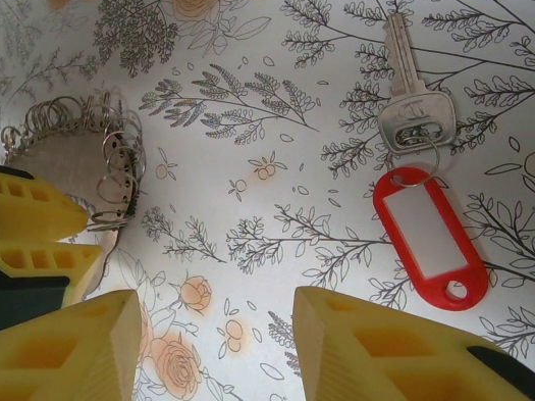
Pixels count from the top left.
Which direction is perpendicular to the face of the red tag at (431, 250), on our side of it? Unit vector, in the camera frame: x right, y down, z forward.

x=-0.48, y=0.00, z=-0.88

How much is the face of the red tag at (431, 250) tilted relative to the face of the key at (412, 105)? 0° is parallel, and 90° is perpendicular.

2°

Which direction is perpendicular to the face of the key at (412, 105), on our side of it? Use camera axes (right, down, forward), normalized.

x=-0.50, y=-0.02, z=-0.87

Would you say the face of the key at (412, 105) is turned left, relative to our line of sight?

yes

